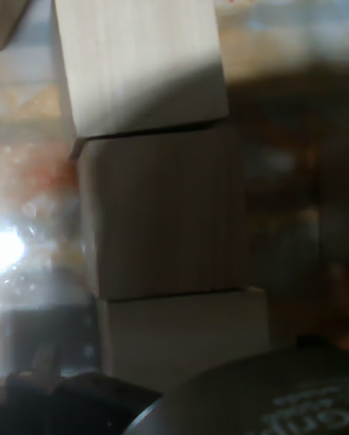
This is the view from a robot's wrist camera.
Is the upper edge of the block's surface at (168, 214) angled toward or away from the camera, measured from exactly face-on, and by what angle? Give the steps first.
Normal (right, down, forward): (0.20, -0.03, -0.98)
Result: Away from the camera by 2°
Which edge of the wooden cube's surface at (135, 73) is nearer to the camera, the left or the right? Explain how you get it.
Normal (right, down, forward): (0.23, -0.02, -0.97)
Result: The left edge
